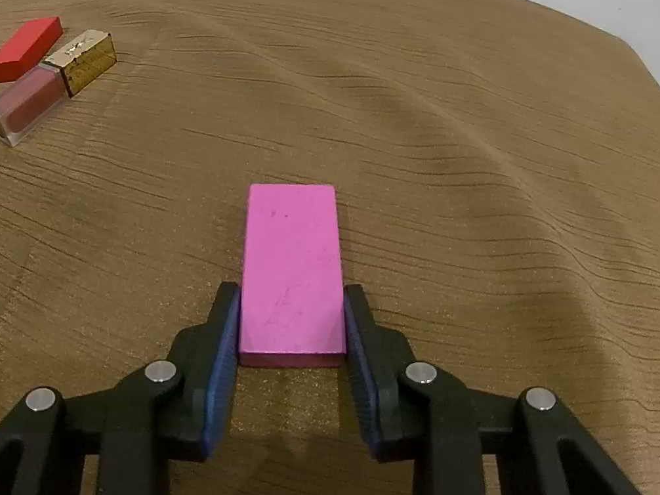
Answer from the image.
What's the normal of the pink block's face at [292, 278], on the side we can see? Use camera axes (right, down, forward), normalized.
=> [0.11, -0.50, -0.86]
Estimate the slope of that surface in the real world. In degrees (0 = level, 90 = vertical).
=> 1 deg
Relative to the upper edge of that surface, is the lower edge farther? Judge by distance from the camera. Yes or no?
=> No
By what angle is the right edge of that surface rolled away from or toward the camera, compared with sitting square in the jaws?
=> 3 deg away
